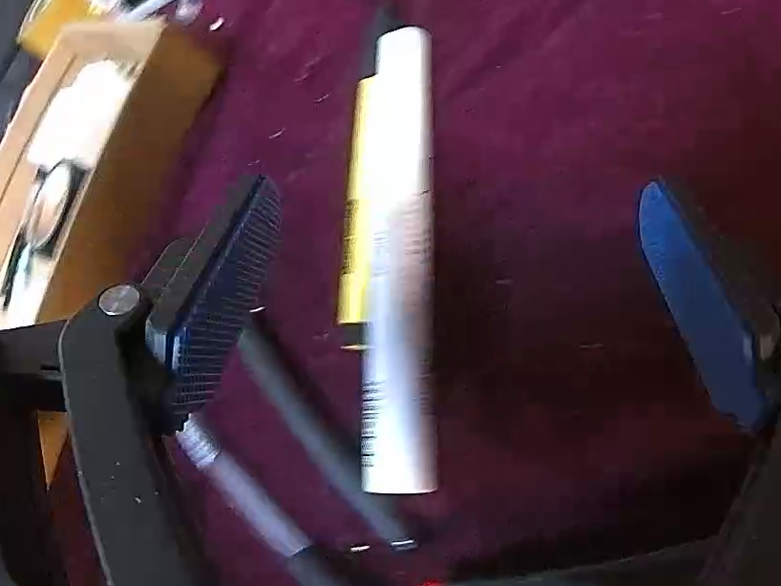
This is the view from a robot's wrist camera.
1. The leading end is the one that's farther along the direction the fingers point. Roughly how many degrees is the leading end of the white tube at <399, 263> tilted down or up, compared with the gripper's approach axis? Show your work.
Ends: upper <403, 27>; lower <402, 493>
Axis, lower to upper (right, down, forward): [0.02, -0.96, 0.27]
Fingers: [0.10, -0.66, 0.75]
Result: up by 33 degrees
